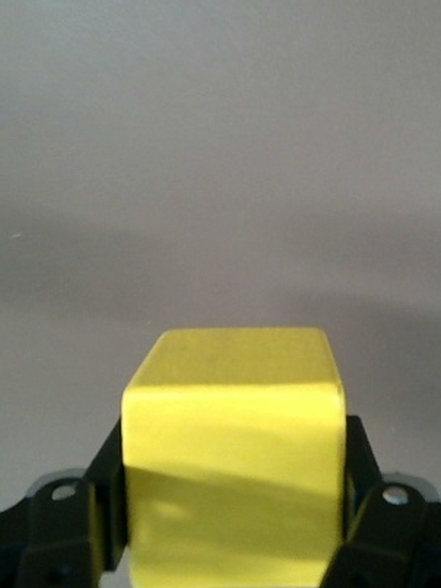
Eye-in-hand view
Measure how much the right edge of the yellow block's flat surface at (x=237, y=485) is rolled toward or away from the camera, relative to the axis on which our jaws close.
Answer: Away from the camera by 2°
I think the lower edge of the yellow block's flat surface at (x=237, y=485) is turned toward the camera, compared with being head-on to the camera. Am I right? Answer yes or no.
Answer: No
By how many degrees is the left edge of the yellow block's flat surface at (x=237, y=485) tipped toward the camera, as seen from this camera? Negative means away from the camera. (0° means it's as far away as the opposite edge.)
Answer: -1
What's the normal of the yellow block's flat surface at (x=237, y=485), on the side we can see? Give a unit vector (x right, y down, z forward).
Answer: x=-0.06, y=0.16, z=-0.99
